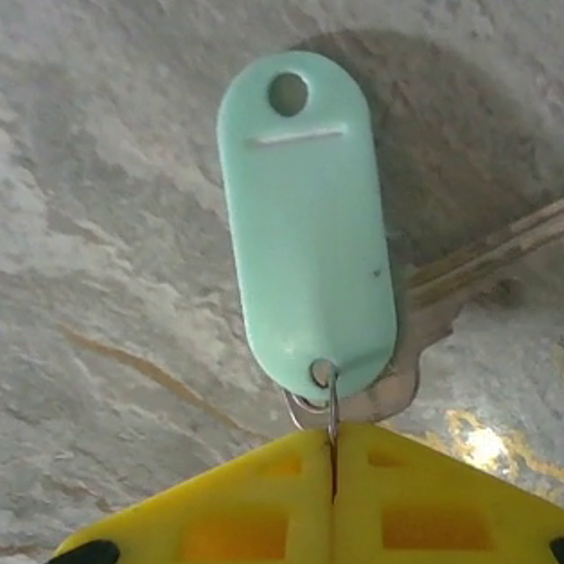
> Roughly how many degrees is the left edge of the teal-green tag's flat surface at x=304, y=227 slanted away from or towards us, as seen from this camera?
Away from us by 5°
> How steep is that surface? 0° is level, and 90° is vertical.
13°
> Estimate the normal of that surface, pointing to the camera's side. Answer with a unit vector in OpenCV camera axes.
(-0.13, 0.20, -0.97)
